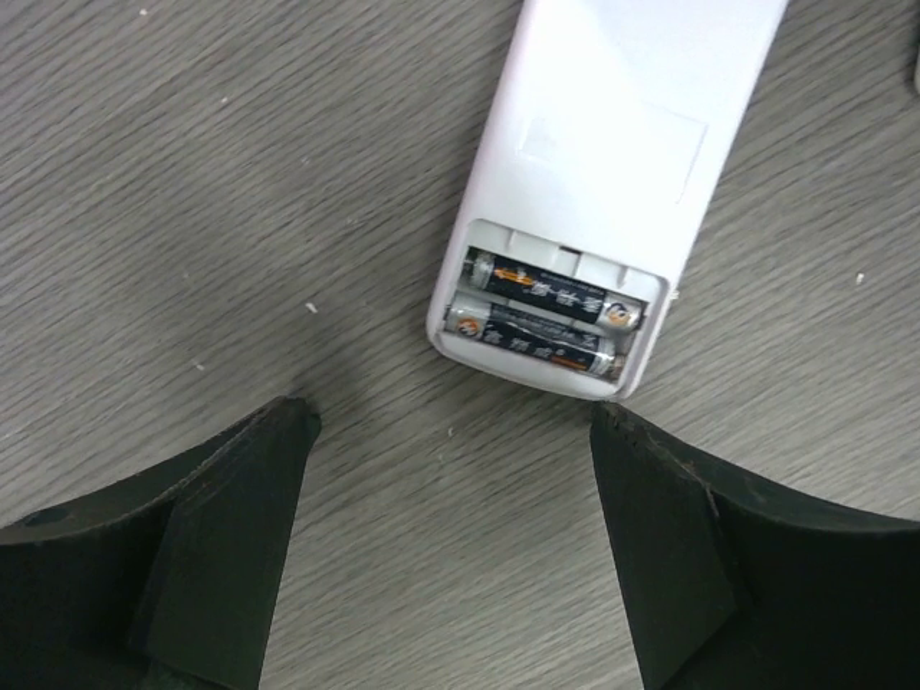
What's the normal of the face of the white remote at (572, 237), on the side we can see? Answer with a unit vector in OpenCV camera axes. x=-0.05, y=0.23, z=-0.97
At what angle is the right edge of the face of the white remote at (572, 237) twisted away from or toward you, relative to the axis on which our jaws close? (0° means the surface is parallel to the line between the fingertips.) 4 degrees toward me.
